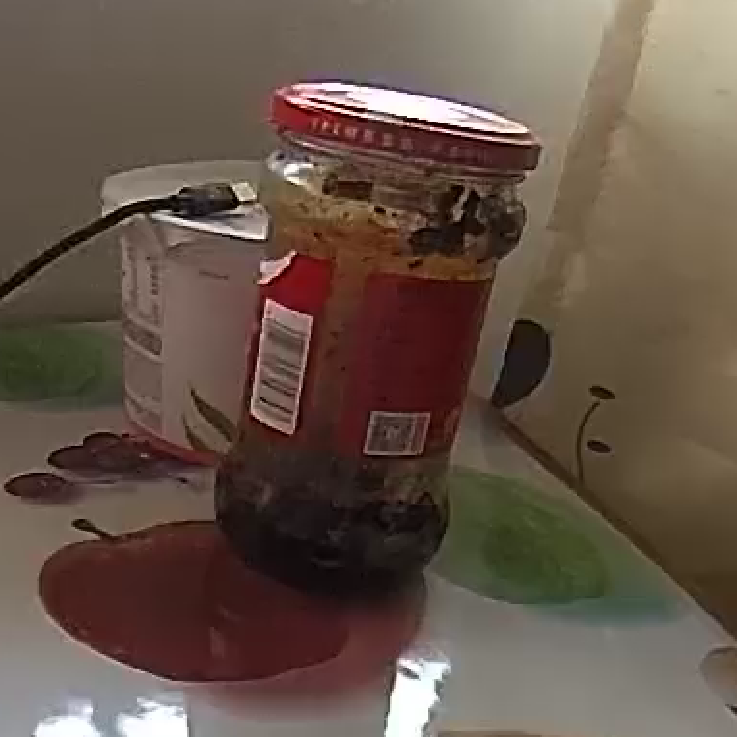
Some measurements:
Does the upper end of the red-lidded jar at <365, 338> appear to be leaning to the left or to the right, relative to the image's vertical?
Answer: right
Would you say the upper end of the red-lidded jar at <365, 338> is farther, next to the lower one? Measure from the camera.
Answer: no
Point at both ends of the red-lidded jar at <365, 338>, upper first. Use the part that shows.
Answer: <427, 95> and <306, 586>
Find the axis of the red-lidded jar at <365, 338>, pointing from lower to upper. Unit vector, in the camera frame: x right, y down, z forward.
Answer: (0.22, -0.92, -0.33)
